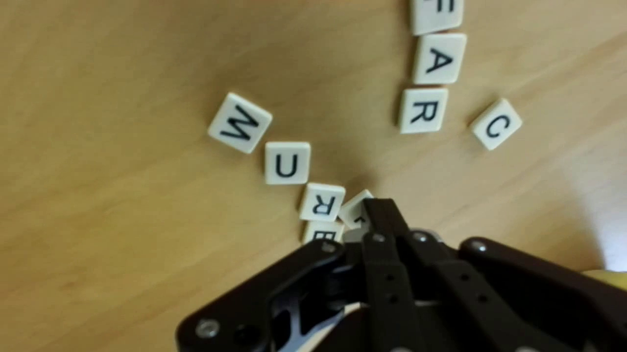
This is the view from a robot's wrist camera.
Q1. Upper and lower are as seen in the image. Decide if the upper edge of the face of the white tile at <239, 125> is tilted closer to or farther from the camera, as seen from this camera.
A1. Closer to the camera.

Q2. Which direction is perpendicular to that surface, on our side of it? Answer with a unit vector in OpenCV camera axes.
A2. [0.20, 0.52, -0.83]

